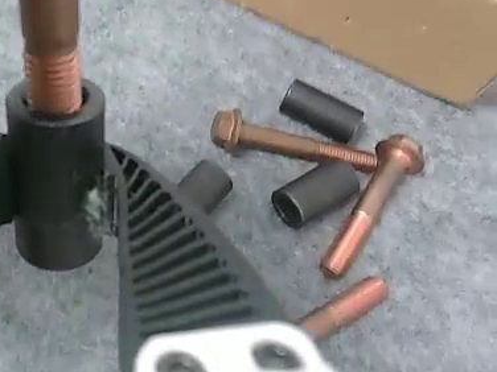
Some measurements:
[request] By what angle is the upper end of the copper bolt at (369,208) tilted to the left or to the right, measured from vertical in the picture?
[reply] To the right by 31°
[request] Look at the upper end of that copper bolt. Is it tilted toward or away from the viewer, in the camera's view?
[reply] Away from the viewer
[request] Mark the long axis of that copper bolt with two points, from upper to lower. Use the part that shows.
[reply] (411,138) and (327,277)
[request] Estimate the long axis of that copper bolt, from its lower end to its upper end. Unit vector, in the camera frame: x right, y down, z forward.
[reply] (0.53, -0.73, 0.43)
